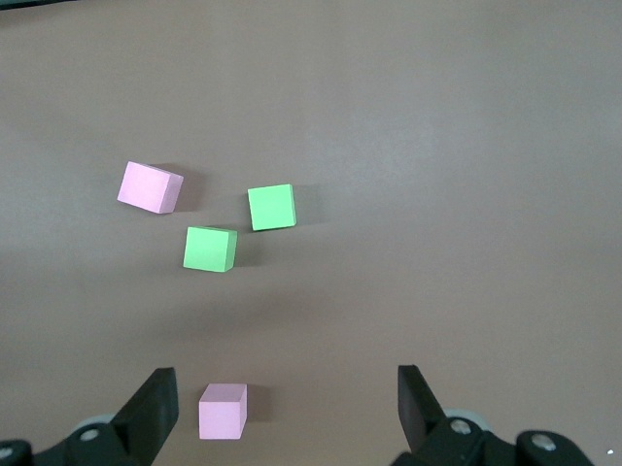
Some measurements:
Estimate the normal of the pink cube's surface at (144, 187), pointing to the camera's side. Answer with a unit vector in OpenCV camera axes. [0.00, 0.09, -1.00]
